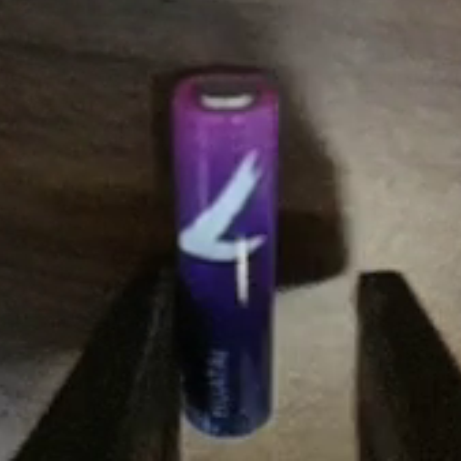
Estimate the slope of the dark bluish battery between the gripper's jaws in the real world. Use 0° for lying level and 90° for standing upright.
3 degrees
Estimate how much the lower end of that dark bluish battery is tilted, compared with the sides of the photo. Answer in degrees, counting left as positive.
0
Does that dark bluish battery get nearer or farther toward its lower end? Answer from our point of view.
Farther
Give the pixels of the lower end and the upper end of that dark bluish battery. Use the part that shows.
(227, 437) and (227, 72)
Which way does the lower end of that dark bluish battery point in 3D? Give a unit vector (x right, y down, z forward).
[0.00, 0.85, 0.53]
